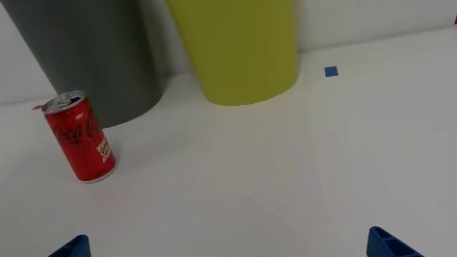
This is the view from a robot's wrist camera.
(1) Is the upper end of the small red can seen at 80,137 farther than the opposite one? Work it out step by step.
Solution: Ends: upper 59,95; lower 100,178
Axis, lower to upper (right, down, forward): [-0.22, -0.85, -0.47]
Result: No.
